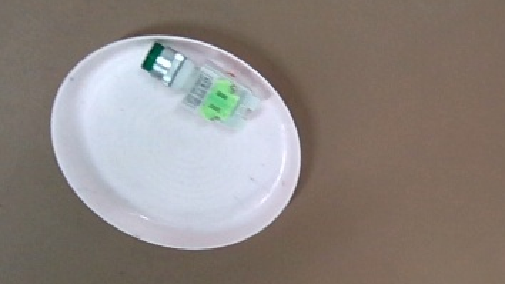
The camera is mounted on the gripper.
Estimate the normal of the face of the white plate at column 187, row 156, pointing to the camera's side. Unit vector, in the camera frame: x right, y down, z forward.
(-0.06, 0.34, -0.94)
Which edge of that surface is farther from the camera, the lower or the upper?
lower
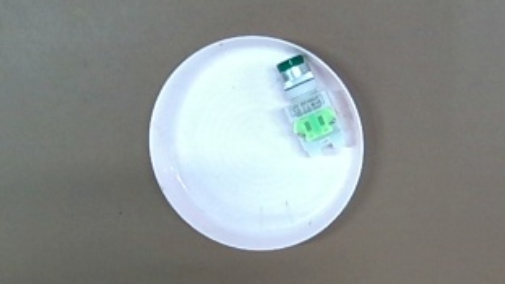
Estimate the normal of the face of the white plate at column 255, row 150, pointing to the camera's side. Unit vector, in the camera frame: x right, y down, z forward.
(-0.20, 0.14, -0.97)
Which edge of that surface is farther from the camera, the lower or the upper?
lower
